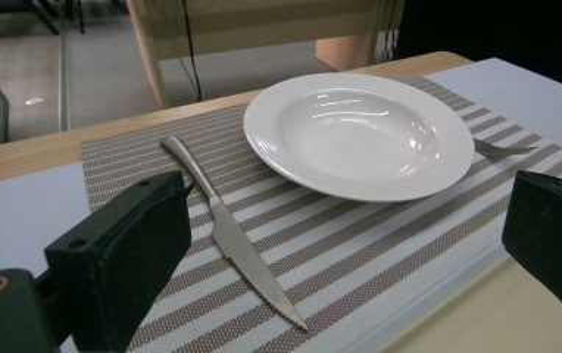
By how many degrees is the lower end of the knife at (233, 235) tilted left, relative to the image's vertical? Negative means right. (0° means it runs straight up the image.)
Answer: -32
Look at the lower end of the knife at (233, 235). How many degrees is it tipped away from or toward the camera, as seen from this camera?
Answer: 43° toward
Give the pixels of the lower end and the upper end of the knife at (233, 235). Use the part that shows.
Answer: (297, 337) and (171, 134)
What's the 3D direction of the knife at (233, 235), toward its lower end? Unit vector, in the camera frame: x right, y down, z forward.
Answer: x=0.51, y=0.57, z=-0.65
